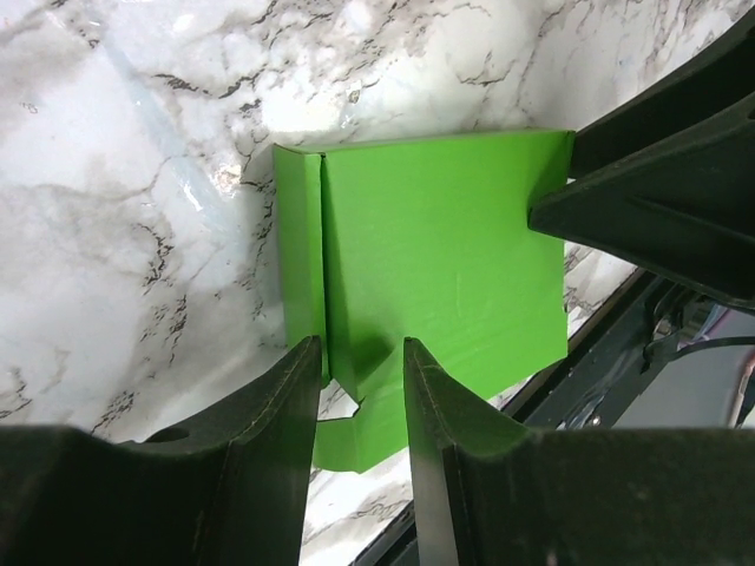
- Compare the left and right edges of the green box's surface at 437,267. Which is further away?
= the right edge
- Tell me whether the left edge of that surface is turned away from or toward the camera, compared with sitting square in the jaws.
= toward the camera
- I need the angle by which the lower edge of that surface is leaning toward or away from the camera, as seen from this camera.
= 12 degrees away from the camera
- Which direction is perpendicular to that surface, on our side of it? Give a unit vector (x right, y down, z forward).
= x=0.58, y=0.18, z=-0.80
